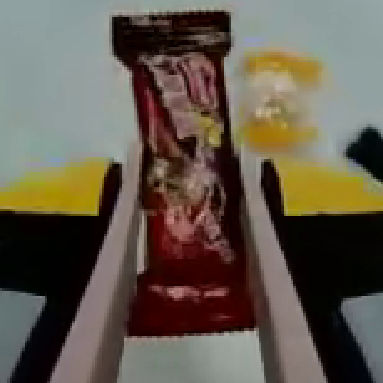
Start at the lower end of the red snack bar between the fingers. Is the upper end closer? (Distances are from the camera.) no
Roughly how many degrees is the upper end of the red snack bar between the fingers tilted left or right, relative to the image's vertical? left by 6 deg
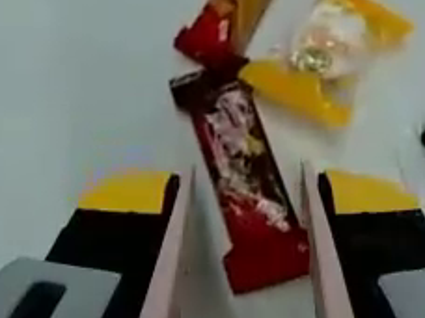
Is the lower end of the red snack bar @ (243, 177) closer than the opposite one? yes
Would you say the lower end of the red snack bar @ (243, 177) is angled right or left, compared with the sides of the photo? right
